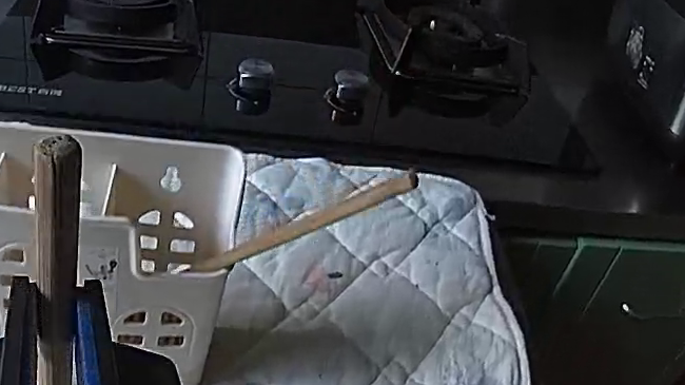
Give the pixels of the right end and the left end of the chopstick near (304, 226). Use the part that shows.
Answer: (416, 175) and (190, 272)
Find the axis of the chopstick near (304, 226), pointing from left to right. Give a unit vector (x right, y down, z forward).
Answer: (0.73, -0.33, -0.60)
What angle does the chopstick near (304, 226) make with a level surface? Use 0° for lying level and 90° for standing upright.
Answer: 51 degrees
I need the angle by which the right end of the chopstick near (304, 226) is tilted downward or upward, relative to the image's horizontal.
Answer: 23 degrees up
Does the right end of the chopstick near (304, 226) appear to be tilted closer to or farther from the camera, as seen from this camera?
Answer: closer
